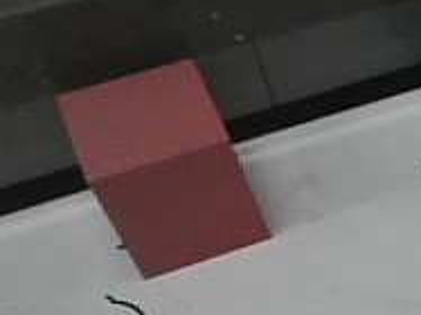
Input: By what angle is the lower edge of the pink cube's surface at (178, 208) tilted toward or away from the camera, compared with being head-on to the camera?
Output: away by 40°
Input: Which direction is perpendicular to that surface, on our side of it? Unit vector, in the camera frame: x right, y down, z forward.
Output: [0.23, 0.59, -0.77]
